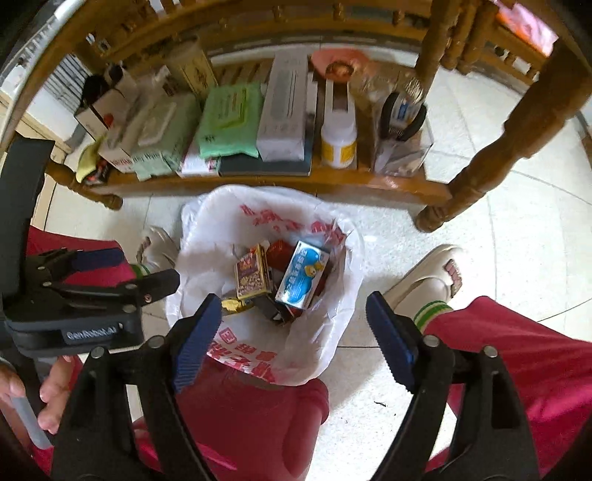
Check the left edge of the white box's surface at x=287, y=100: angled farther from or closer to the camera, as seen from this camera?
farther from the camera
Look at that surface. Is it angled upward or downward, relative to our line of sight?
upward
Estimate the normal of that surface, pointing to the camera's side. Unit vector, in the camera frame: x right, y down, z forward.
(-0.10, -0.22, -0.97)
